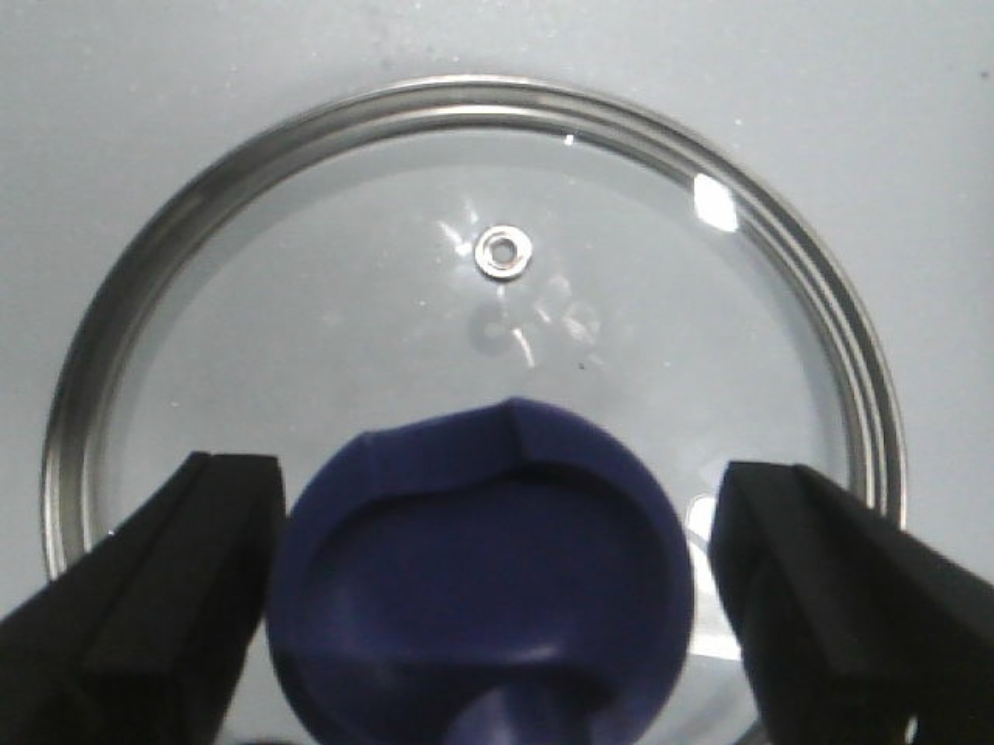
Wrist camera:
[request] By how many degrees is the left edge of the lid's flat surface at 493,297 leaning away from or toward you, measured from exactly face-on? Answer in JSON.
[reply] {"direction": "toward", "degrees": 2}
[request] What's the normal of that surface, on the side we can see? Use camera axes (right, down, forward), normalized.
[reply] x=0.04, y=0.12, z=-0.99
